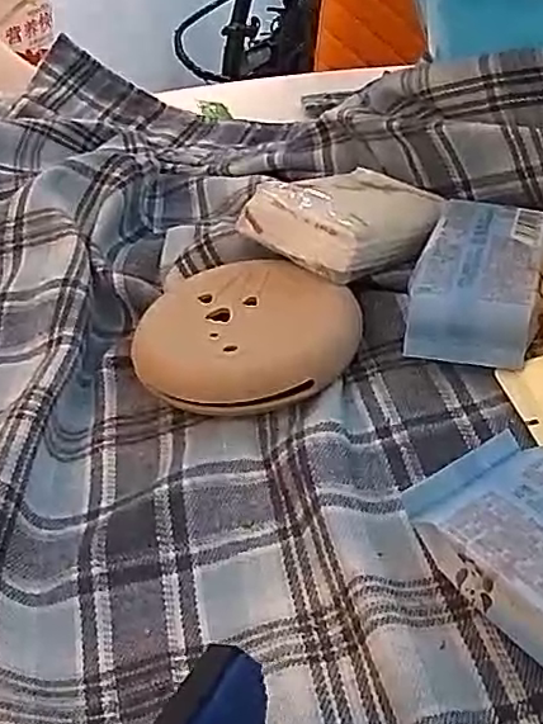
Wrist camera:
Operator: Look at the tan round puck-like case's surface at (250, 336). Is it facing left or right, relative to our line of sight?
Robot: Left.
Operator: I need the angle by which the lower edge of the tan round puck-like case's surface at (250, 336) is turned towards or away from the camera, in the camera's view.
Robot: 55° towards.
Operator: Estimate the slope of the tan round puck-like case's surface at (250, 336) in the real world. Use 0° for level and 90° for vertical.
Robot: 3°.
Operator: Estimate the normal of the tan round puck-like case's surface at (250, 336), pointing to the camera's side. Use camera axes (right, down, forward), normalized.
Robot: (-0.14, -0.79, -0.59)
